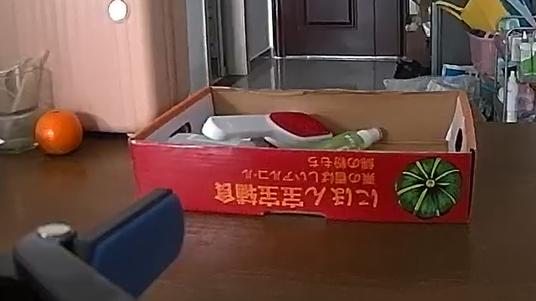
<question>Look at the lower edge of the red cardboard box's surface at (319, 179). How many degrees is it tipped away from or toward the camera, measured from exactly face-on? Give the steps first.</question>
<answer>Normal (right, down, forward): [-0.25, 0.38, -0.89]
Result: 26 degrees away from the camera</answer>
